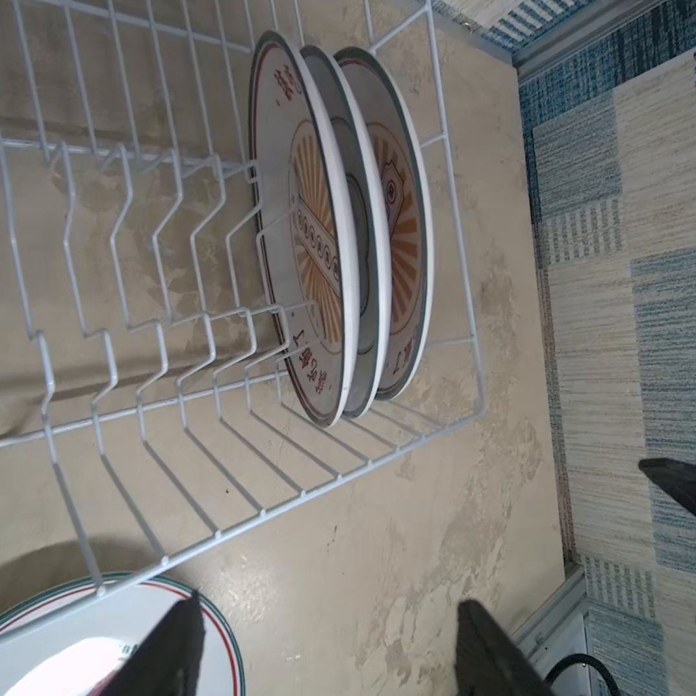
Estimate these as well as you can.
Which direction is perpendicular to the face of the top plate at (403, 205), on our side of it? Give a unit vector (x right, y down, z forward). (-0.79, 0.13, -0.60)
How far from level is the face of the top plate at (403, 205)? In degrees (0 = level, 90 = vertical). 86 degrees.
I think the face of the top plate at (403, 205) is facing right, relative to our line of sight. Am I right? No.
